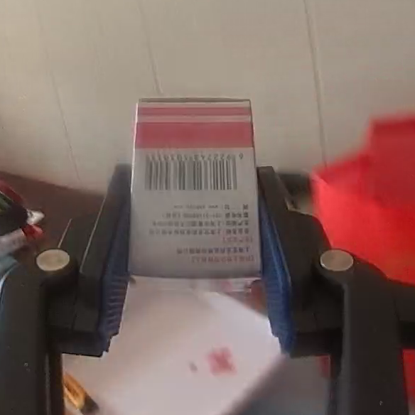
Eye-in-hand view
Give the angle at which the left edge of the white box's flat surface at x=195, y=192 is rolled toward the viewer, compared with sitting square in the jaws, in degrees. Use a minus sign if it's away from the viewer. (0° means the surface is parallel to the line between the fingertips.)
0

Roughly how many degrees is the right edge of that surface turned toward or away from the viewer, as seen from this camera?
0 degrees.

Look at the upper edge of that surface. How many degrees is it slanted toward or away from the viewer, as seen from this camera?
18 degrees away from the viewer.

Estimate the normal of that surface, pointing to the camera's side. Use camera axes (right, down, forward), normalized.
(0.02, -0.27, -0.96)

